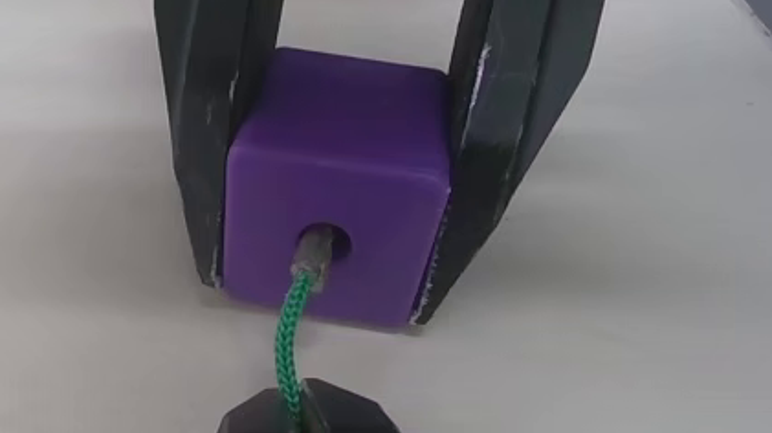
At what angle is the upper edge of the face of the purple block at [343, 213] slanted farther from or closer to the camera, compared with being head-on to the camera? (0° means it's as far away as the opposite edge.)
34 deg closer
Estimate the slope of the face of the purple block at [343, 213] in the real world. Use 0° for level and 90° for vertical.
82 deg
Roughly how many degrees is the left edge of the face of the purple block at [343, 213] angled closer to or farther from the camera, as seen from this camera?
6 deg farther
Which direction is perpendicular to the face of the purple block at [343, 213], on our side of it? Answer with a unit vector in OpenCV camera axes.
(-0.05, 0.56, -0.82)
